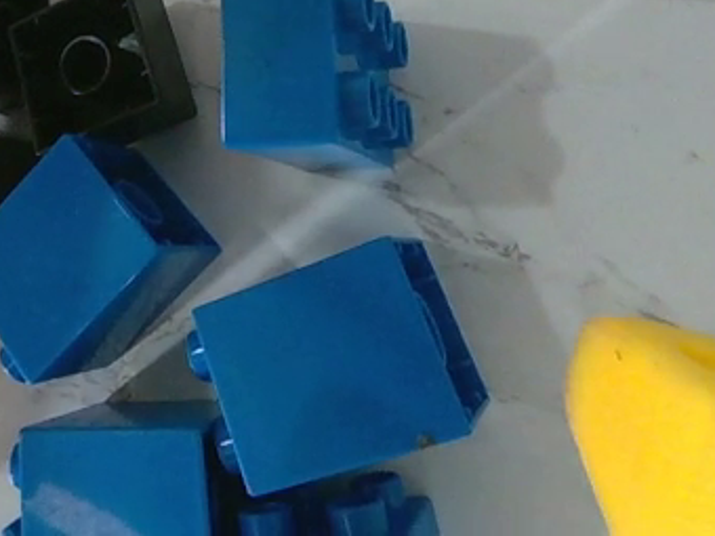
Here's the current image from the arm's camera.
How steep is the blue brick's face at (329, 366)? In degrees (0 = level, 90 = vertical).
1°
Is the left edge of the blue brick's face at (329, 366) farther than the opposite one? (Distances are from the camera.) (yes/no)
yes
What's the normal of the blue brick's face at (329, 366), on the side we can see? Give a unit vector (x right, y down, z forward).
[-0.20, 0.03, -0.98]
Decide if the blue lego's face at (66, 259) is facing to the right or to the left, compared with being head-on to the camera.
left
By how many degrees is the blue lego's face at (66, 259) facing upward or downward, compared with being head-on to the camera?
0°
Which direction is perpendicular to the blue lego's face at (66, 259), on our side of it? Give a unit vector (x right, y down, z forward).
[-0.23, 0.02, -0.97]
